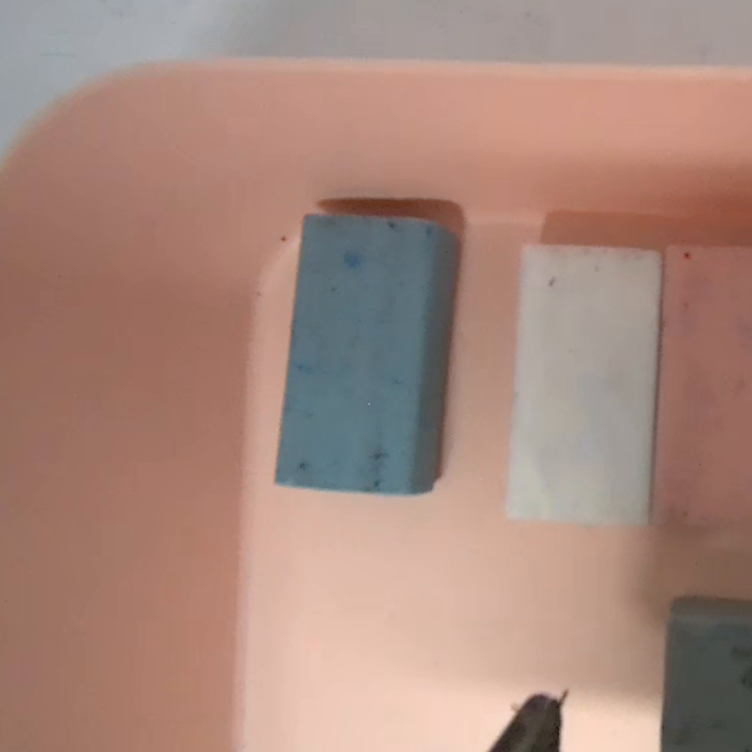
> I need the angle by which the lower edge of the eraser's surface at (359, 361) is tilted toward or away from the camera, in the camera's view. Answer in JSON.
{"direction": "toward", "degrees": 2}
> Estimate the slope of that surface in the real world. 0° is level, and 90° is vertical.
2°
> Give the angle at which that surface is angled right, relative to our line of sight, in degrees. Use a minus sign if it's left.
-32
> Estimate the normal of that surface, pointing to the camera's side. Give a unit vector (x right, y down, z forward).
x=-0.51, y=-0.02, z=-0.86
